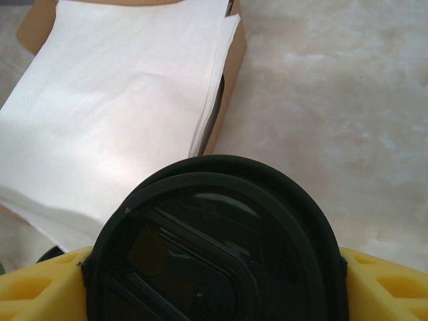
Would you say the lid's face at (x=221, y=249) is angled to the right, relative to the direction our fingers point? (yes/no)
no
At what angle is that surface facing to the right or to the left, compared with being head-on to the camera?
left by 16 deg
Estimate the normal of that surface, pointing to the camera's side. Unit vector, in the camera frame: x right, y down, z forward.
[-0.30, -0.17, -0.94]
